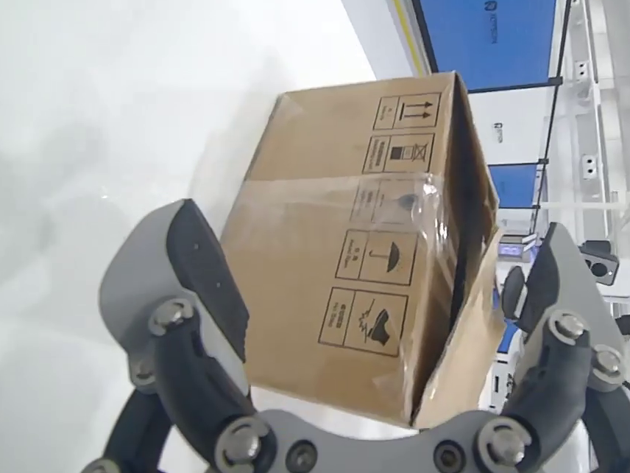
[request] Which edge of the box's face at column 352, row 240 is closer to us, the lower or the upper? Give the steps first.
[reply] Normal (right, down, forward): x=-0.46, y=-0.39, z=-0.80
Result: Lower.
